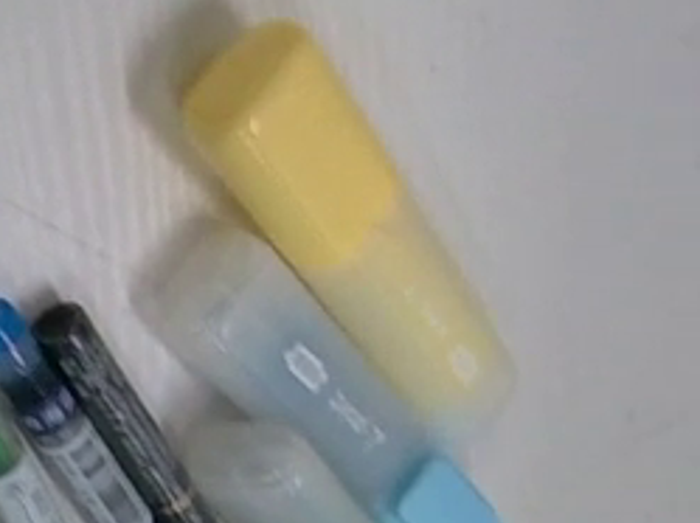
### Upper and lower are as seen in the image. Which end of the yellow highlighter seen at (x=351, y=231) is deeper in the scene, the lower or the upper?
the lower end

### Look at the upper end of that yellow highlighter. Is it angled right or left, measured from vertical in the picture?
left

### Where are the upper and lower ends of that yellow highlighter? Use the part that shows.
(x=221, y=50) and (x=487, y=424)

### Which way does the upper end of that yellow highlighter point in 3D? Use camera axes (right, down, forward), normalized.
(-0.37, -0.54, -0.76)

